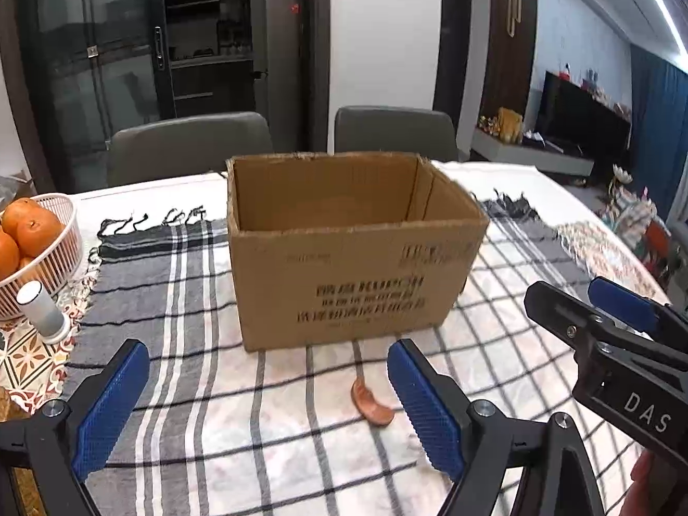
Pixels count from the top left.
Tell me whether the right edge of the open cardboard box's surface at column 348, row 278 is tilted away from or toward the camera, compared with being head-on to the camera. Away from the camera.
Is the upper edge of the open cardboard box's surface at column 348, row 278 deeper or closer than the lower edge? Closer.
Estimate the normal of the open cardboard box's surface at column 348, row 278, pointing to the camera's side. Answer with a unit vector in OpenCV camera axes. x=0.26, y=0.65, z=-0.72
